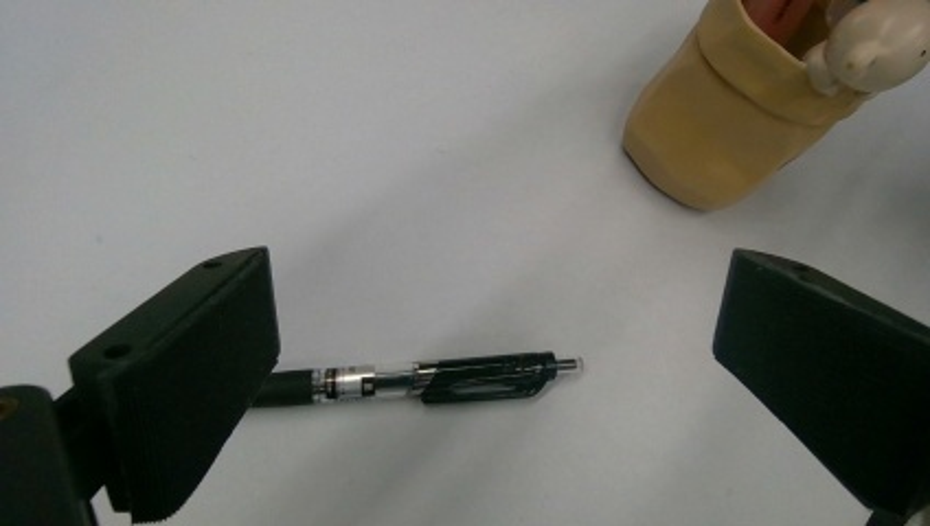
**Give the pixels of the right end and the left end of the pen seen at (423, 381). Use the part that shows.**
(583, 371) and (253, 390)

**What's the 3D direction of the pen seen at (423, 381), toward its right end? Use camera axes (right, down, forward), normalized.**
[0.98, -0.01, 0.19]

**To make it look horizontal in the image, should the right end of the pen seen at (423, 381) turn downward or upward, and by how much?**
turn it 3° down

